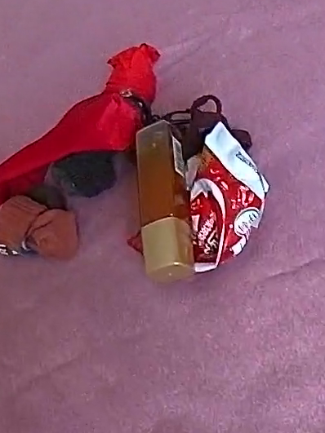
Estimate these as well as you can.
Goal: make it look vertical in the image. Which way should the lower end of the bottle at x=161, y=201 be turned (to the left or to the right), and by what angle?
Turn it to the left by 6°.
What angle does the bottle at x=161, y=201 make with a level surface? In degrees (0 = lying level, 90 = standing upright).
7°.
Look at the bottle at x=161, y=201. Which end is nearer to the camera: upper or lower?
The lower end.
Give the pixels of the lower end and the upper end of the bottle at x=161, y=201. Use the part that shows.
x=170, y=281 and x=153, y=120
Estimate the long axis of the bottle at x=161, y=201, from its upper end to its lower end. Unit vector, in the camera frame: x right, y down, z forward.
[0.11, 0.88, -0.46]
